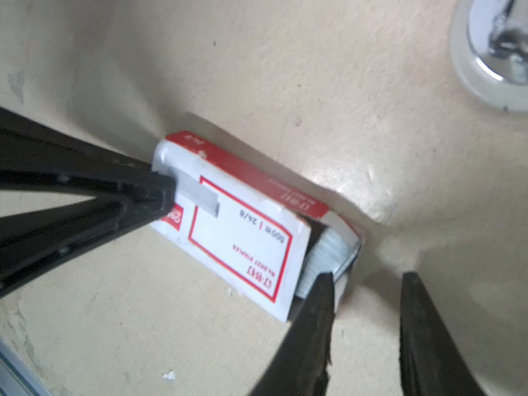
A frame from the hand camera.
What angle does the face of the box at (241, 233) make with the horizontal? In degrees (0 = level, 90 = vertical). 2 degrees.
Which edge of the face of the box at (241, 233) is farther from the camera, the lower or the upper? Lower.
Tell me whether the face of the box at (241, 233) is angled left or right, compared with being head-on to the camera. Left.
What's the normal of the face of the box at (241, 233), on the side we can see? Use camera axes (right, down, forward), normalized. (-0.64, 0.30, -0.71)
